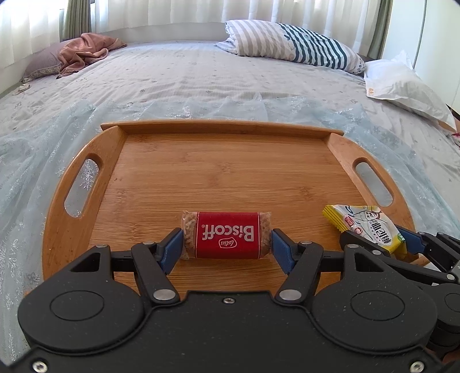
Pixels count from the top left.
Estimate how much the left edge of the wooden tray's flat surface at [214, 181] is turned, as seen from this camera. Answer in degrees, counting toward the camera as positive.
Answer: 5
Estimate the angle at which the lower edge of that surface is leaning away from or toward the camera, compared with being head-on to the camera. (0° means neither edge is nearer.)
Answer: 46° toward the camera.
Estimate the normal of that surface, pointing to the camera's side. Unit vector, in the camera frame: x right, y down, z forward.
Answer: x=0.11, y=-0.70, z=-0.70
